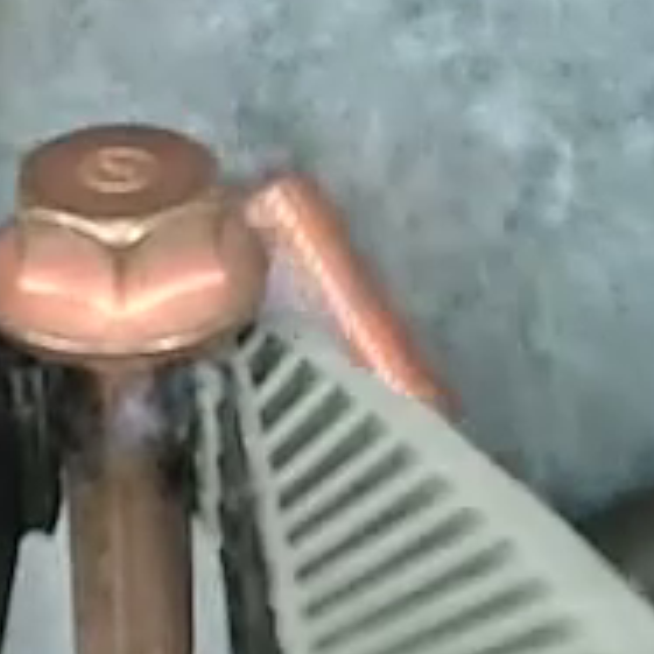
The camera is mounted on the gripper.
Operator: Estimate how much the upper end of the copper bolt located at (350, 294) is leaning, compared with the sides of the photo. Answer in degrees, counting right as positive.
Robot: -35
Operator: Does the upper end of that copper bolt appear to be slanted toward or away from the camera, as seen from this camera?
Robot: Toward the camera.
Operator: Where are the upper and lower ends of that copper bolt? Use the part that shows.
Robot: (270, 178) and (432, 414)
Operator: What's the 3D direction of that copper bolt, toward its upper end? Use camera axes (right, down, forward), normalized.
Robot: (-0.53, -0.76, -0.37)
